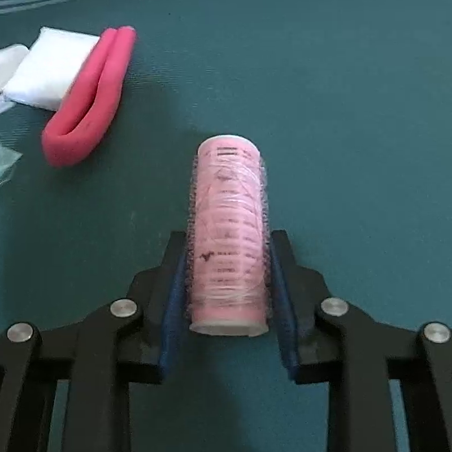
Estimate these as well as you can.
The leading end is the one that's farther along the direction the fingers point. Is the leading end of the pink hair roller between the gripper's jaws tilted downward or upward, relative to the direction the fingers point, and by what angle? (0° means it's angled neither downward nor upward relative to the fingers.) 37 deg upward
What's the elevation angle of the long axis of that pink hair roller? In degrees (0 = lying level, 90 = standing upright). 0 deg
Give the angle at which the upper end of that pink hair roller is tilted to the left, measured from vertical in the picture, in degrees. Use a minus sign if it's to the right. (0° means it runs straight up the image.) 0
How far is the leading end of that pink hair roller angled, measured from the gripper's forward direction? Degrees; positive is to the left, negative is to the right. -1
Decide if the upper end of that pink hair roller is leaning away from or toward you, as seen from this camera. Away from me
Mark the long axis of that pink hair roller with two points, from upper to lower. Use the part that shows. (230, 135) and (230, 337)
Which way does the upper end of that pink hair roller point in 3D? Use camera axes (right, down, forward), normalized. (0.01, -0.90, 0.44)
